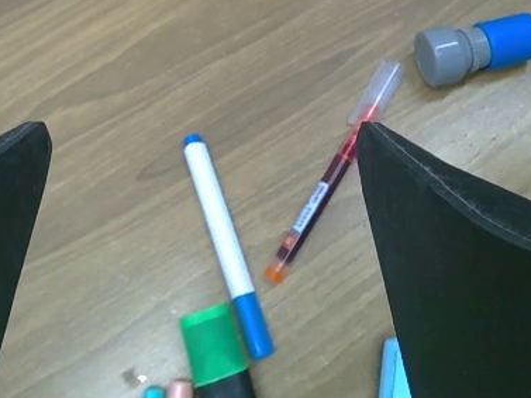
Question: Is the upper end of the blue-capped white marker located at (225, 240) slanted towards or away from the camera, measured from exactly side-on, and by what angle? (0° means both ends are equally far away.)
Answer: 11° away

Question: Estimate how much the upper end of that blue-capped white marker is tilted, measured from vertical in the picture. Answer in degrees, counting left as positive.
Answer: 18

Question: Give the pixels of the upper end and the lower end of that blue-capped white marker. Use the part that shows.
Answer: (190, 134) and (263, 358)

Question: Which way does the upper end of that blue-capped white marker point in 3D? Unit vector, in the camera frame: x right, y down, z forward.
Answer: x=-0.34, y=-0.91, z=0.22

